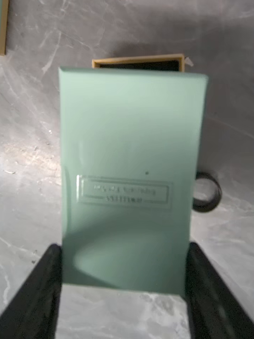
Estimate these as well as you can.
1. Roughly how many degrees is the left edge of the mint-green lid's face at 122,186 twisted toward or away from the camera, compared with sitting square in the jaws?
Away from the camera by 3°
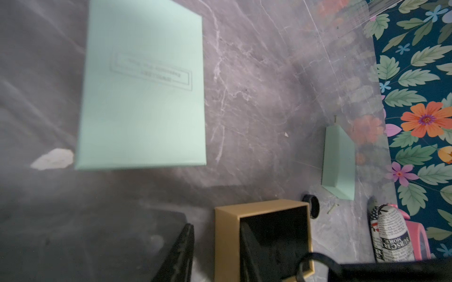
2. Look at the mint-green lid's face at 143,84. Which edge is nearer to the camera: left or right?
The left edge
